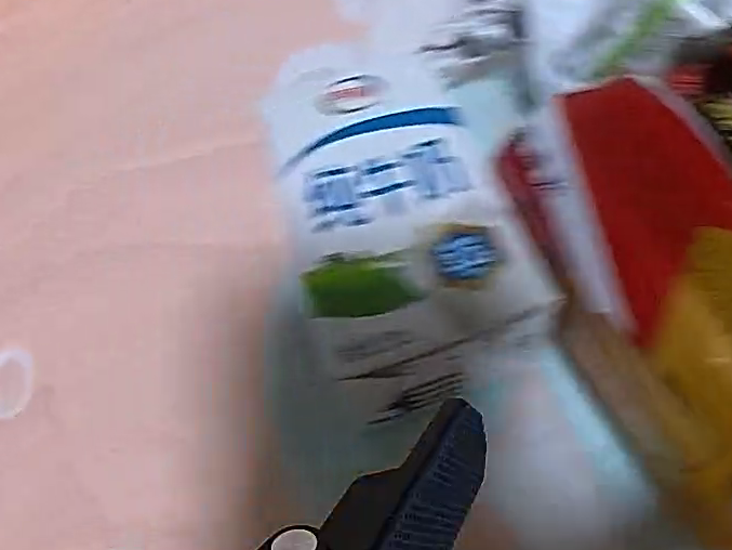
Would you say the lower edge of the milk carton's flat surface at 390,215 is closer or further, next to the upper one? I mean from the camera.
closer
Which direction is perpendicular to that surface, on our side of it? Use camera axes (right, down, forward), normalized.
x=-0.09, y=-0.54, z=-0.83
